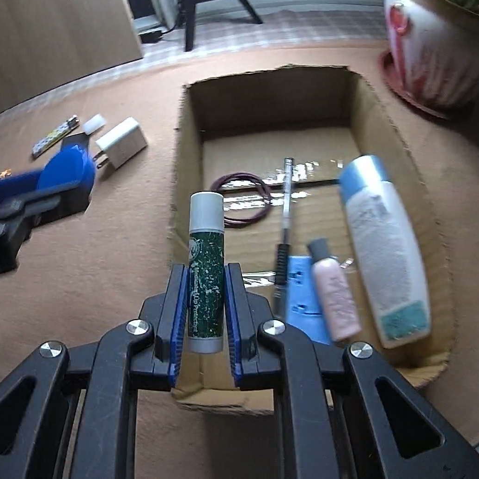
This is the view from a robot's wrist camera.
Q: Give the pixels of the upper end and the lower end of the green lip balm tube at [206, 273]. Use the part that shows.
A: [207, 191] and [205, 353]
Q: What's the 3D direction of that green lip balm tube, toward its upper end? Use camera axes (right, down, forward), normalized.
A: (-0.02, -0.97, 0.24)
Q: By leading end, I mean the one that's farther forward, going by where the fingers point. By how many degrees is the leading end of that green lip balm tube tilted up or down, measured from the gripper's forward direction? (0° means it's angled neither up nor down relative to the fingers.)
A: up by 53°
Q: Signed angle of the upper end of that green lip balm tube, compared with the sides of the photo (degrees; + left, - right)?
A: -1
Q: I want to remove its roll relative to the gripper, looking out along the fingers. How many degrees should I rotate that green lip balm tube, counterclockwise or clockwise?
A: turn it counterclockwise by 1°
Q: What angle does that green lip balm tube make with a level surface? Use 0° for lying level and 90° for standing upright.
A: 9°
